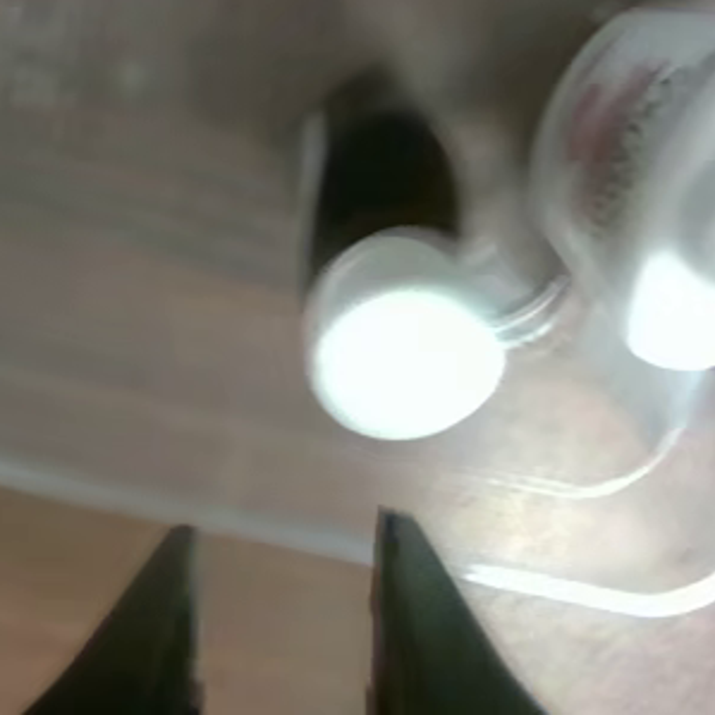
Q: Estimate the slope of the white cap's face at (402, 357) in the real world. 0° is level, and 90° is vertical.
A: 5 degrees.
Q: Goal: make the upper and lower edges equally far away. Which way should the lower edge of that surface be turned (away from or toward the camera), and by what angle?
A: Turn it 27 degrees toward the camera.
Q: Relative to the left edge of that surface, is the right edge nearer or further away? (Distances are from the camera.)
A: Further away.
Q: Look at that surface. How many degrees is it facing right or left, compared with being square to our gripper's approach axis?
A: 2 degrees right.
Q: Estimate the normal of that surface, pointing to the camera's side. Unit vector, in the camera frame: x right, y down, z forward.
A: x=0.15, y=0.44, z=-0.89
